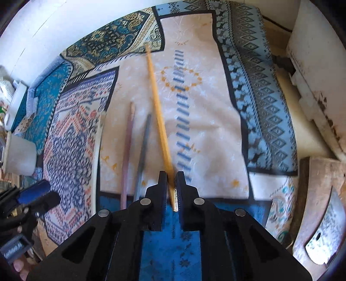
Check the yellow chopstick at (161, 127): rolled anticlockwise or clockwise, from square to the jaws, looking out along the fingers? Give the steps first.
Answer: Ends: upper (147, 43); lower (177, 211)
Axis, lower to upper (right, down, forward): (-0.19, -0.93, 0.30)
Fingers: (-0.03, -0.24, 0.97)
Result: anticlockwise
